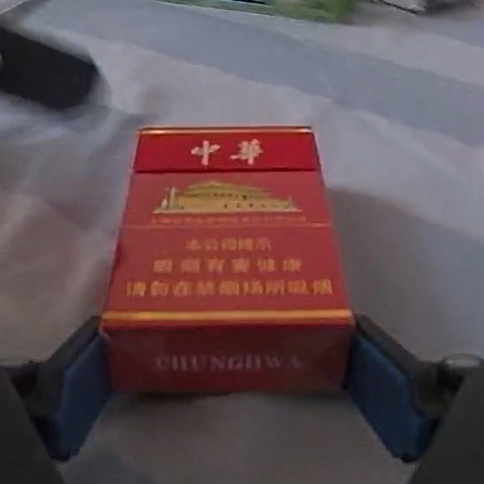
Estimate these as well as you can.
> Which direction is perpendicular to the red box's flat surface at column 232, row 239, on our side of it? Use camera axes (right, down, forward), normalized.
(-0.01, -0.78, -0.63)
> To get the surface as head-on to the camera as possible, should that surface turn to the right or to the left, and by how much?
Turn it to the right by 1 degree
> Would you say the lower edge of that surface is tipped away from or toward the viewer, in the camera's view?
Toward the viewer
